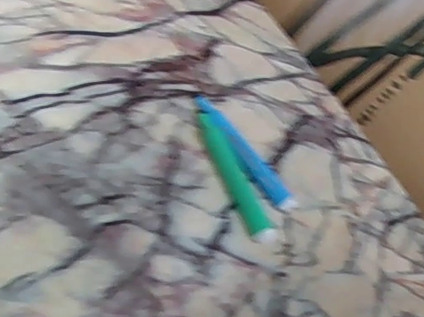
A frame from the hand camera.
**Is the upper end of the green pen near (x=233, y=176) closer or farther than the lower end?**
Farther

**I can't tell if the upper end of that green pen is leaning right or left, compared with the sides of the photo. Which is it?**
Left

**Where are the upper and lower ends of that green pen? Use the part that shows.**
(x=199, y=110) and (x=268, y=243)

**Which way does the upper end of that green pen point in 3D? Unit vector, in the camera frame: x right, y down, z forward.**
(-0.41, -0.81, 0.42)

